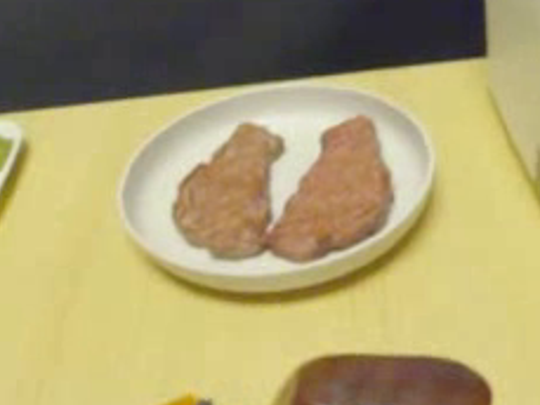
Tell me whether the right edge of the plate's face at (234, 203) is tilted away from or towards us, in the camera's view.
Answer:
Towards us.
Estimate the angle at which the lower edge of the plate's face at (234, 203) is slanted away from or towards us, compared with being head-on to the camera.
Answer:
Towards us by 48 degrees.
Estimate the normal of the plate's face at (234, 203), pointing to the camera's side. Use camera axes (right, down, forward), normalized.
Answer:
(-0.22, -0.72, -0.66)
